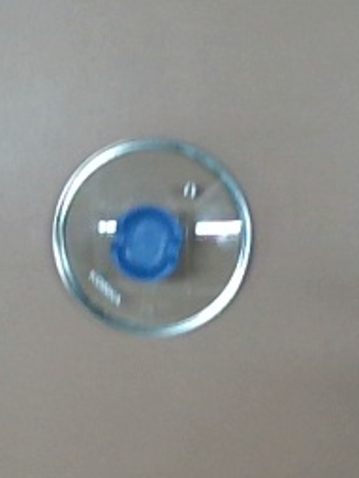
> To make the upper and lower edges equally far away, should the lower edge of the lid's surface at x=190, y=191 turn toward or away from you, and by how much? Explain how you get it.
Normal (right, down, forward): [-0.04, 0.06, -1.00]
Result: 0°
